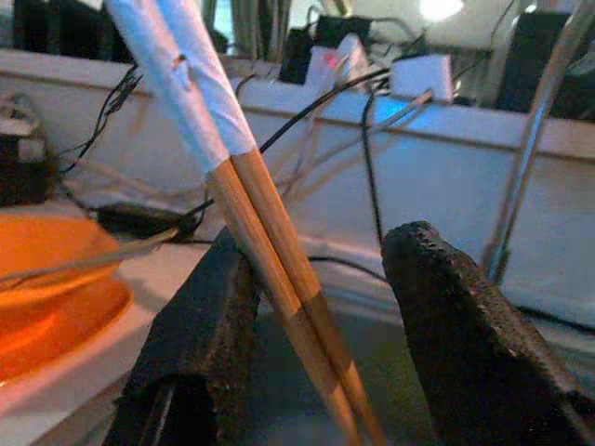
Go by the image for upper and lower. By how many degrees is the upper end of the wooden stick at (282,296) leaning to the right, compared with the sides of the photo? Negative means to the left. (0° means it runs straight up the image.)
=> -27
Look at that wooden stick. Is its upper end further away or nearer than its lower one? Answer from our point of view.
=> nearer
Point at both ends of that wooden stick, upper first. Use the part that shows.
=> (215,165) and (359,445)
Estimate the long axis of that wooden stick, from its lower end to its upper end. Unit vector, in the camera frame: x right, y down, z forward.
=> [-0.39, -0.86, -0.34]
